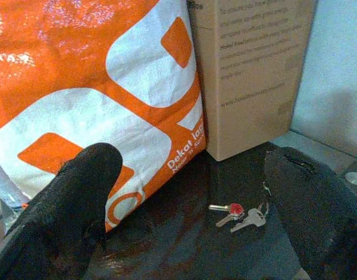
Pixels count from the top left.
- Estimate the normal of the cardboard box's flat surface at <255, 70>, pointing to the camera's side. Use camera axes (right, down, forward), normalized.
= x=0.42, y=0.54, z=-0.74
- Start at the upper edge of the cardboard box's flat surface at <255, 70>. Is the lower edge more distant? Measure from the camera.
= Yes.
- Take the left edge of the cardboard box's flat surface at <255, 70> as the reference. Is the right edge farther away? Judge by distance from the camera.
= Yes.
